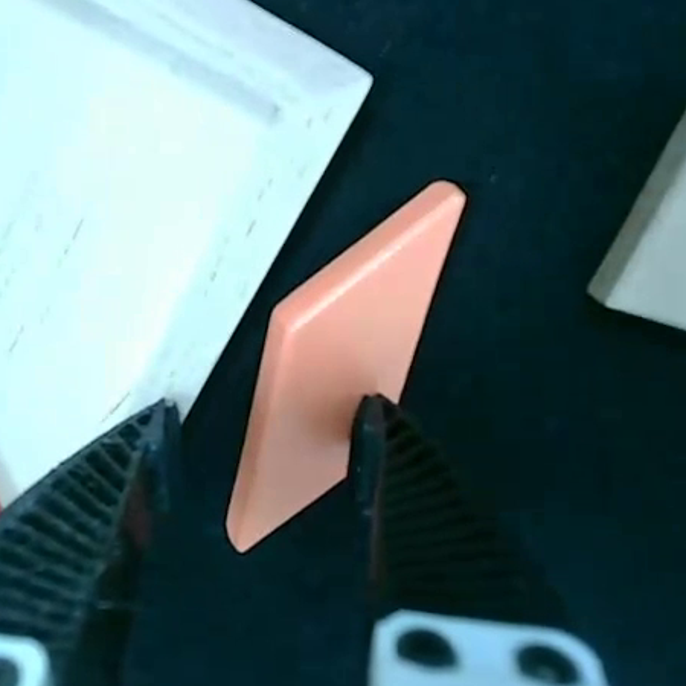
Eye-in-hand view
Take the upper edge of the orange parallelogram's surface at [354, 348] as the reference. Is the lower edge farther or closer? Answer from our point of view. farther
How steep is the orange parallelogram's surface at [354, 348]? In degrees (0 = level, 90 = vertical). 15°
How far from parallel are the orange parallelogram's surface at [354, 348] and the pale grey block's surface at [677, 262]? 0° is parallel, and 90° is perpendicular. 19°
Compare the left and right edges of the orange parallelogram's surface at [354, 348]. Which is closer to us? the left edge
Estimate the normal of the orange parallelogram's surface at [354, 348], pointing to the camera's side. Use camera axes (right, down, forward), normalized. x=0.39, y=0.46, z=-0.80
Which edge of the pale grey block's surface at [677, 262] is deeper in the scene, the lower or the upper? the lower edge
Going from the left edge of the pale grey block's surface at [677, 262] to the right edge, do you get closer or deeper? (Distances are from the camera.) deeper
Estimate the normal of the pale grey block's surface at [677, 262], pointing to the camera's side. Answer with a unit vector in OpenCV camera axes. x=0.10, y=0.36, z=-0.93
